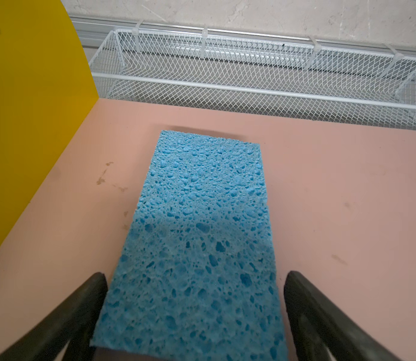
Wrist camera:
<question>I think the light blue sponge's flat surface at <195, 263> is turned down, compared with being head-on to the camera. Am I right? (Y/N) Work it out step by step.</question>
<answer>Normal (right, down, forward): x=0.11, y=-0.61, z=-0.78
Result: N</answer>
